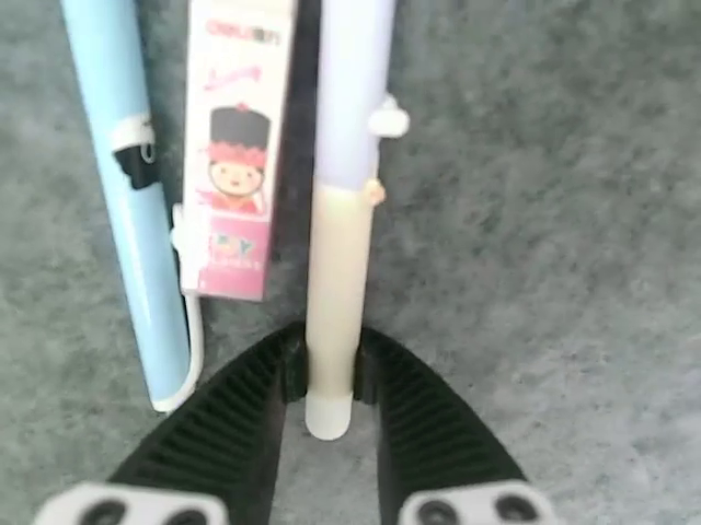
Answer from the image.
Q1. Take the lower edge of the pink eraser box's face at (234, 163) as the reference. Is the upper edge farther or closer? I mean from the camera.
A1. closer

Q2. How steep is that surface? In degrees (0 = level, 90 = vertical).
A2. 1 degree

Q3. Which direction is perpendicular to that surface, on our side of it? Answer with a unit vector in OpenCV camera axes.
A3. [-0.01, 0.43, -0.90]

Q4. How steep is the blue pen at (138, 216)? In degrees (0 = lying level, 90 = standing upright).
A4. 2 degrees

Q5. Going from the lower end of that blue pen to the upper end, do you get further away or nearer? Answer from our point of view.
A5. nearer

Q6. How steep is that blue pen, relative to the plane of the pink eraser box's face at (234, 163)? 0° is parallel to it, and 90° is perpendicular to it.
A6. 1 degree

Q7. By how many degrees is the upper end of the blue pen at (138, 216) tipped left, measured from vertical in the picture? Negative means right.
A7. 11

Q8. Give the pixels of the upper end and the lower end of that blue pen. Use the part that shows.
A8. (97, 0) and (176, 409)

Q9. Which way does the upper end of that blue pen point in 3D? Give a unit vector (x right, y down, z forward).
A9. [0.01, -0.90, -0.44]

